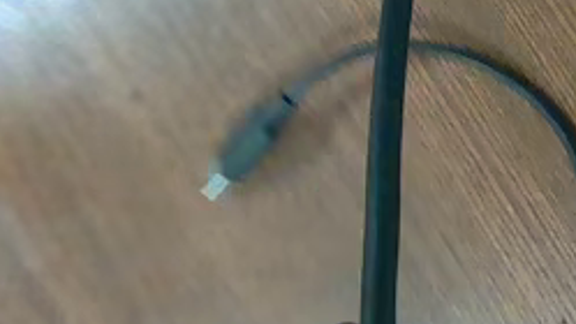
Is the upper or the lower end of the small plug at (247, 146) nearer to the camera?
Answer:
The upper end
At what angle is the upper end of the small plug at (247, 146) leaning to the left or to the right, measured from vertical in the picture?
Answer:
37 degrees to the right
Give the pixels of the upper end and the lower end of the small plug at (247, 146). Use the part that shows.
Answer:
(285, 95) and (207, 198)
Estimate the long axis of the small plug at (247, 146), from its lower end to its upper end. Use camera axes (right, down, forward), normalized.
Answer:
x=0.56, y=-0.72, z=-0.40
